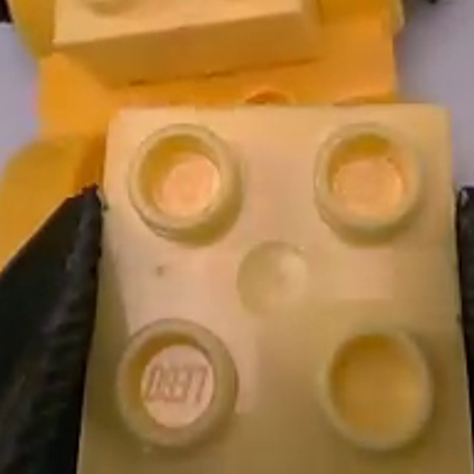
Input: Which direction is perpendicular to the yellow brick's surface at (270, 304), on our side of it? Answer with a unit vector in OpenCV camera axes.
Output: (-0.15, -0.12, -0.98)
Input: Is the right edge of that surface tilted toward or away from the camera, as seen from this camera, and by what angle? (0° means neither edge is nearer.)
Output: toward by 7 degrees
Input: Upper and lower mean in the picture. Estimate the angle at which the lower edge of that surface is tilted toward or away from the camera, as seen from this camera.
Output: toward by 4 degrees
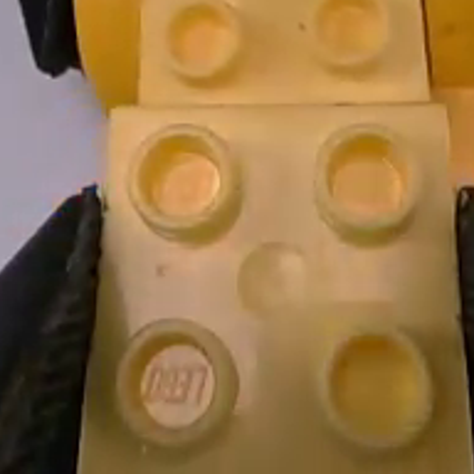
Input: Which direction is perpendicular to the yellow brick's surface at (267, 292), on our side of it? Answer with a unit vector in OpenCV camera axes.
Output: (-0.11, -0.22, -0.97)
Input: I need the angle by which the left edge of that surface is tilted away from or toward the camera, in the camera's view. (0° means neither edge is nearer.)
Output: away by 5 degrees
